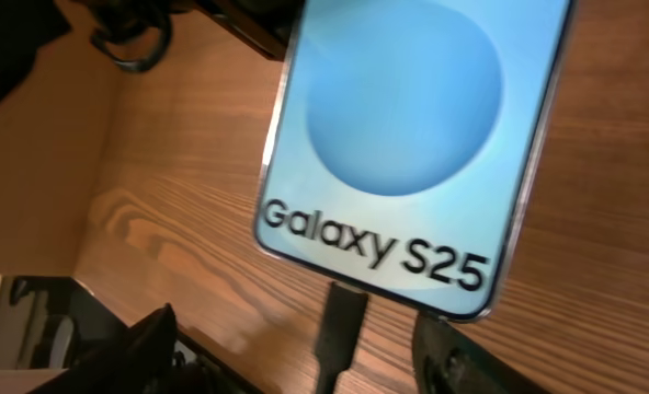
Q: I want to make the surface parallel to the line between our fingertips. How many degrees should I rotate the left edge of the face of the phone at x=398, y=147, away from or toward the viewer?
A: Turn it 28 degrees toward the viewer.
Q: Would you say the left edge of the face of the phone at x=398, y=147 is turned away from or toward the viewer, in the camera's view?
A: Away.
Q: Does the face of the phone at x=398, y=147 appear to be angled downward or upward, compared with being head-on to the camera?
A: Up.
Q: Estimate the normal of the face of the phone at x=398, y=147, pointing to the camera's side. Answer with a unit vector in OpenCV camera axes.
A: [-0.40, -0.07, -0.91]
